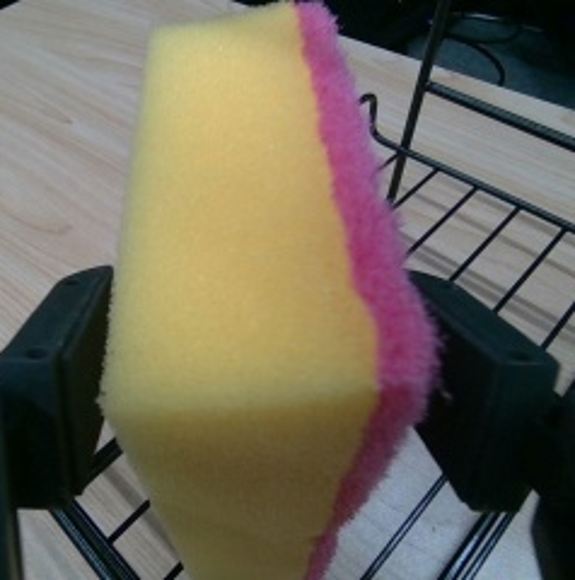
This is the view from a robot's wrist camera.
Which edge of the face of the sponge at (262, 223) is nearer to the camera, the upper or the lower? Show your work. Normal (right, down, forward): x=-0.05, y=-0.59, z=-0.80
Result: Lower
